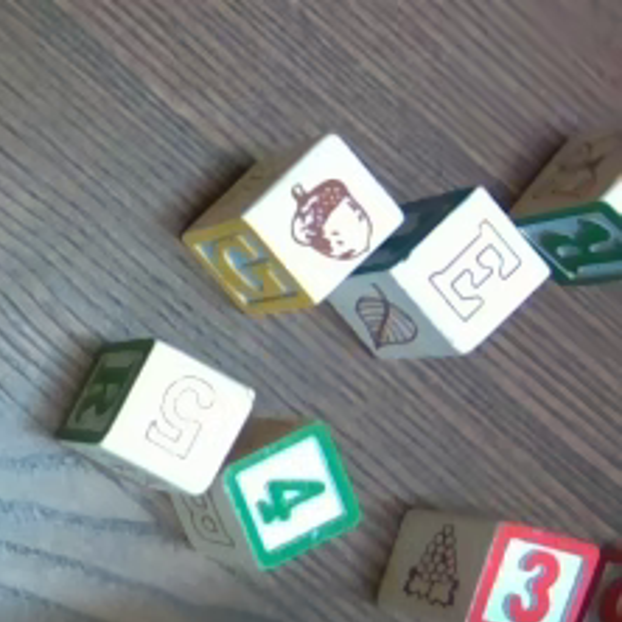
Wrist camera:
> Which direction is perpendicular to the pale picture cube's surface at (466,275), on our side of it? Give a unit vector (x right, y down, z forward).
(0.57, -0.04, -0.82)
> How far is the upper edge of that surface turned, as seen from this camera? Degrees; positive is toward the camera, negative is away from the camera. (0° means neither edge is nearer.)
-4
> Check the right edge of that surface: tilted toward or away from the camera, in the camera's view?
away
